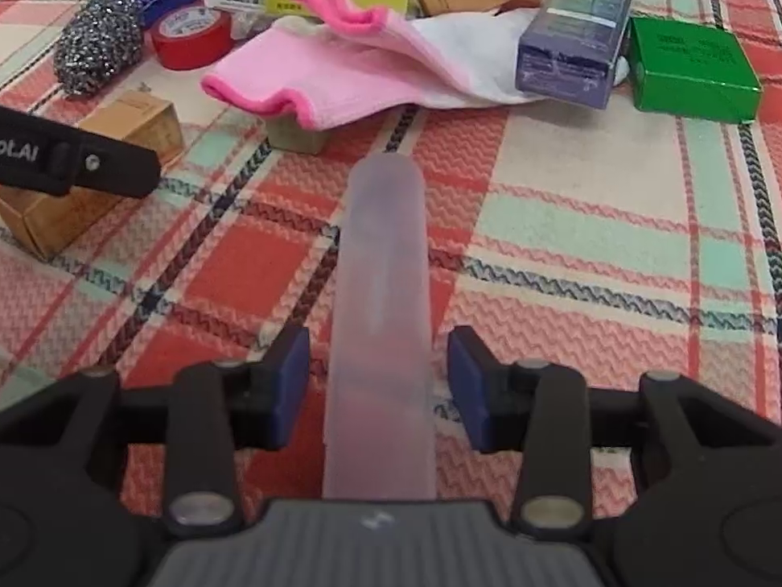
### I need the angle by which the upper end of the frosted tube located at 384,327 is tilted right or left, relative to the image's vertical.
2 degrees right

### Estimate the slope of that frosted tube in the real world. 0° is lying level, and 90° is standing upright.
4 degrees

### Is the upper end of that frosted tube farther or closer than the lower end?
farther

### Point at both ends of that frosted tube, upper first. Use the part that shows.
390,152 and 377,501

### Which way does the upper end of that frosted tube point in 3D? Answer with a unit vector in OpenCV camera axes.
[0.02, -0.75, 0.66]

